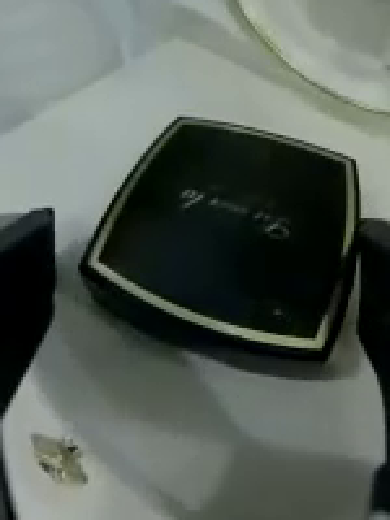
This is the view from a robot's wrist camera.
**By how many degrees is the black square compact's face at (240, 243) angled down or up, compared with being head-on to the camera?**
Up by 28 degrees.

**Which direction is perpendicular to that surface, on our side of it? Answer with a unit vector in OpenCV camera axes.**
[-0.05, -0.44, -0.90]

